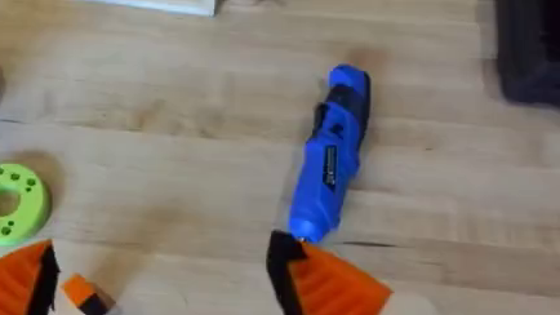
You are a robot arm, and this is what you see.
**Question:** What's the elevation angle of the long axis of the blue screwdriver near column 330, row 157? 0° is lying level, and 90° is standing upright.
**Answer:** 3 deg

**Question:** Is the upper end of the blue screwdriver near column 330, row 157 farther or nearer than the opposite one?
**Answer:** Farther

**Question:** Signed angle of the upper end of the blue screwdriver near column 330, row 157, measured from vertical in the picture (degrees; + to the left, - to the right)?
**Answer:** -15

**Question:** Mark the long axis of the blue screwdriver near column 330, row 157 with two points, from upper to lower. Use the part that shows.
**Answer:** column 355, row 66 and column 308, row 241

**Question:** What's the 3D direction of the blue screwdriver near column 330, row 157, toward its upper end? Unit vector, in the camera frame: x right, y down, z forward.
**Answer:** [0.24, -0.80, 0.55]

